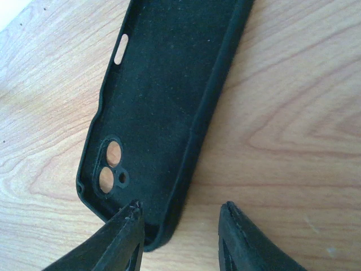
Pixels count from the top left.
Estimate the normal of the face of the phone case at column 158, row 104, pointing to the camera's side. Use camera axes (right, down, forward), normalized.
x=-0.56, y=-0.12, z=-0.82

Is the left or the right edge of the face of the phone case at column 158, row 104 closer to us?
Right.

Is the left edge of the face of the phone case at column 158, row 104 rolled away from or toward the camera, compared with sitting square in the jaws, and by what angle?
33 degrees away.

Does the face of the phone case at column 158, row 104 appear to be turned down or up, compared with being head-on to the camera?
Up.

